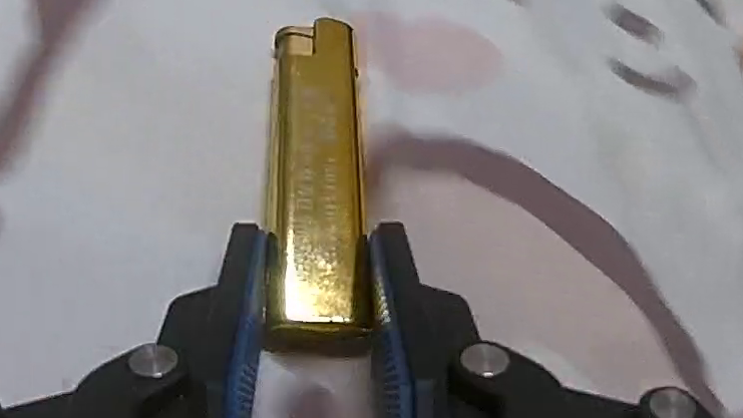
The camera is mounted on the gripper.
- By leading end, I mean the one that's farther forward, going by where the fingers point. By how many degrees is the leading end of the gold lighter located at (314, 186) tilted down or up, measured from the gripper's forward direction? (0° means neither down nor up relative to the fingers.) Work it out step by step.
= Ends: upper (312, 17); lower (315, 355)
Axis, lower to upper (right, down, forward): (-0.05, -0.90, 0.44)
Fingers: (-0.10, -0.45, 0.89)
Result: 37° up.
